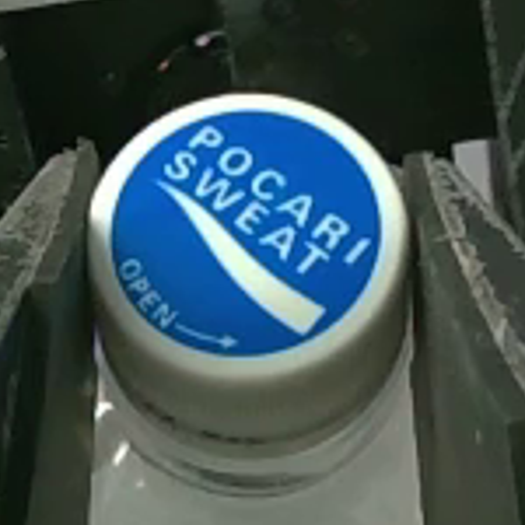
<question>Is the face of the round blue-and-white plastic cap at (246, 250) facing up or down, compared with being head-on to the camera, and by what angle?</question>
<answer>Up by 20°.</answer>
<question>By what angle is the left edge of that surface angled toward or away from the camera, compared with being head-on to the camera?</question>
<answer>Away from the camera by 2°.</answer>
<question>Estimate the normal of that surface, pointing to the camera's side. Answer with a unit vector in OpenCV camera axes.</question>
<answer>x=-0.03, y=-0.33, z=-0.94</answer>
